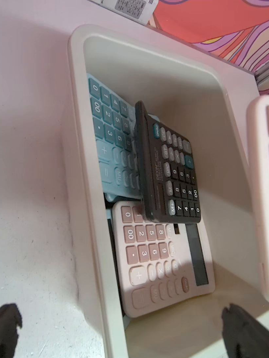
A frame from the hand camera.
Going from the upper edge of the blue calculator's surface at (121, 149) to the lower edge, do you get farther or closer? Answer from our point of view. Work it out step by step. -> Normal (right, down, forward): (0.81, -0.23, -0.54)
Result: Closer.
